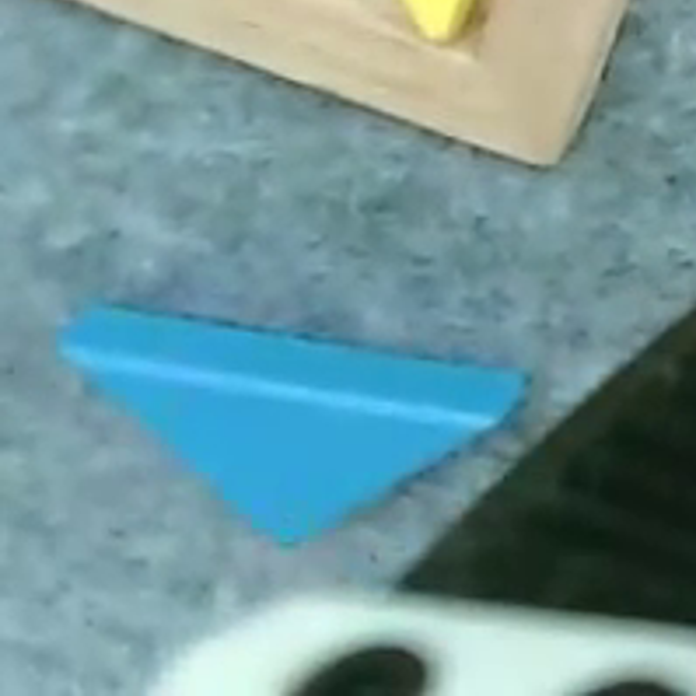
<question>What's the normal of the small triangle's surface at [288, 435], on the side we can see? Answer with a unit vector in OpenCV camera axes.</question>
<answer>x=-0.38, y=0.60, z=-0.70</answer>
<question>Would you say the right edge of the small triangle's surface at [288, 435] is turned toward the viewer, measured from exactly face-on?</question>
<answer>Yes.</answer>
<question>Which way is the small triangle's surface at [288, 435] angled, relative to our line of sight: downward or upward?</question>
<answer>Down.</answer>
